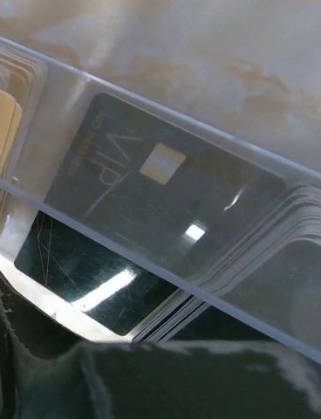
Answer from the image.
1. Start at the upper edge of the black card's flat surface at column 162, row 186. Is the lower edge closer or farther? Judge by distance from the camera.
Farther.
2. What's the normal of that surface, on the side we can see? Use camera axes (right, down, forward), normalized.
x=-0.06, y=0.33, z=-0.94
